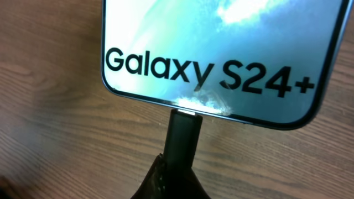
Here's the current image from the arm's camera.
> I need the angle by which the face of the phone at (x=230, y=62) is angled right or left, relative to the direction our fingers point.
20 degrees left
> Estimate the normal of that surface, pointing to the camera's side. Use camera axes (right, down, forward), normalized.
[-0.33, 0.19, -0.92]
